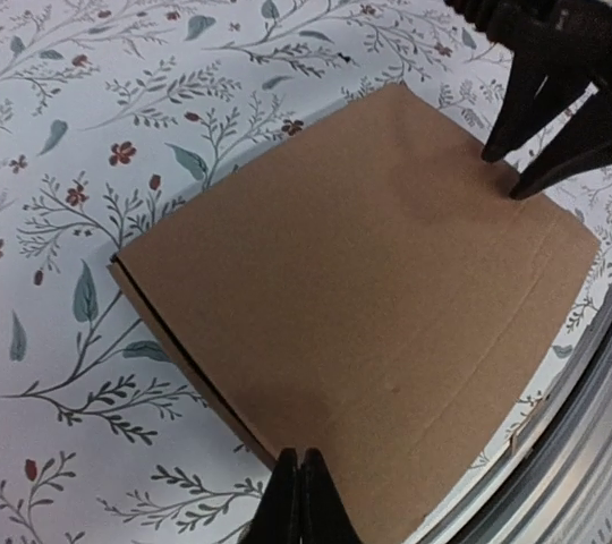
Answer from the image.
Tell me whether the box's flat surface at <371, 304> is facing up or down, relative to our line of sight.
up
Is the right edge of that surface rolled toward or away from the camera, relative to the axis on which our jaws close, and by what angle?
1° away from the camera
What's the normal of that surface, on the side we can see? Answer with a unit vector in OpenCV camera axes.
x=0.03, y=-0.49, z=-0.87
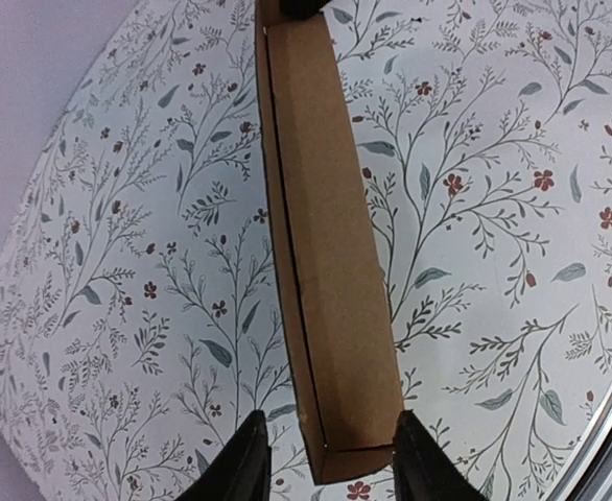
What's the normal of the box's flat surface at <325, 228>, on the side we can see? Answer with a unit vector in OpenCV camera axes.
x=-0.07, y=-0.18, z=-0.98
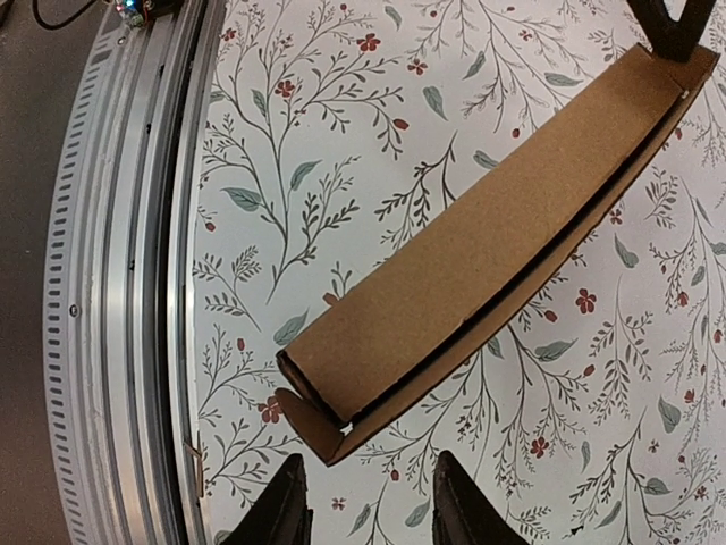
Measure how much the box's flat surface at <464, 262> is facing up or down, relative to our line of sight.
15° up
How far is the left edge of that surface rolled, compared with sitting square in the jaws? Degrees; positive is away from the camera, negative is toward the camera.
10
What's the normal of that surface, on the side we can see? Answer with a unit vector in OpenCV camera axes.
x=-0.19, y=-0.23, z=-0.96
